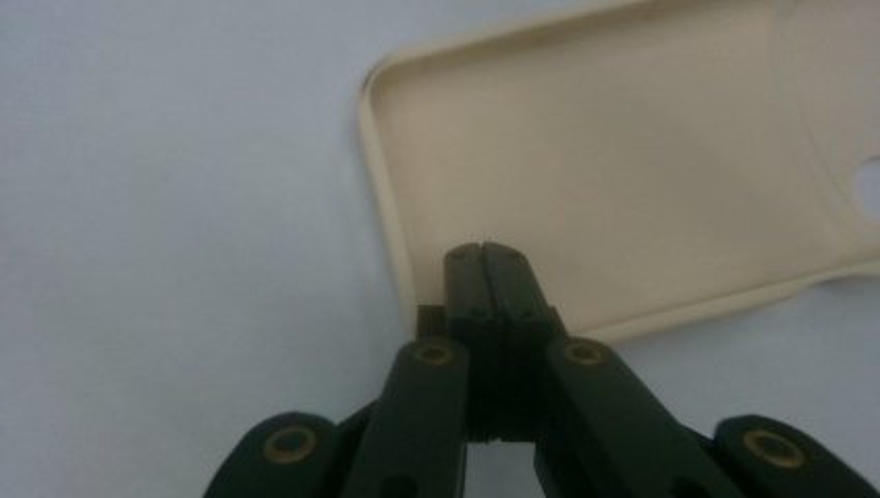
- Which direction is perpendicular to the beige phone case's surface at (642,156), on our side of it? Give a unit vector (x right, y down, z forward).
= x=0.03, y=-0.07, z=-1.00
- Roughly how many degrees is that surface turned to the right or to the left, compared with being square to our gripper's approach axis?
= 1° to the right
